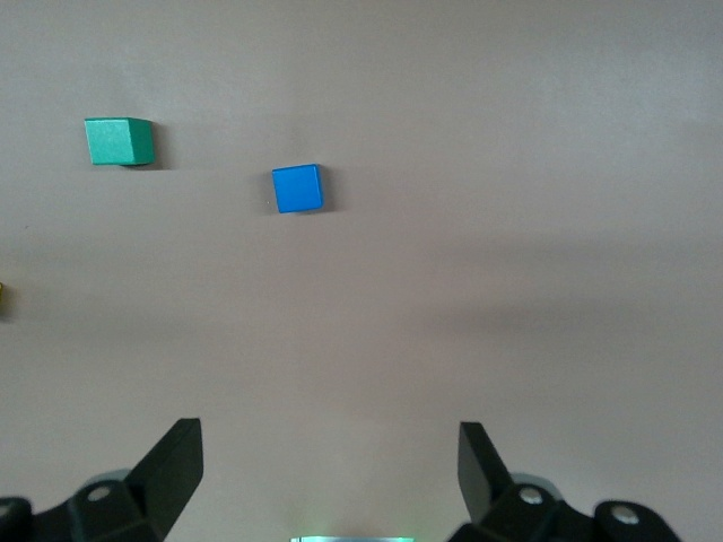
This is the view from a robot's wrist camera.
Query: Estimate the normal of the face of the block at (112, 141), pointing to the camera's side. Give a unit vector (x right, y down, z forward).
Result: x=0.02, y=0.27, z=-0.96
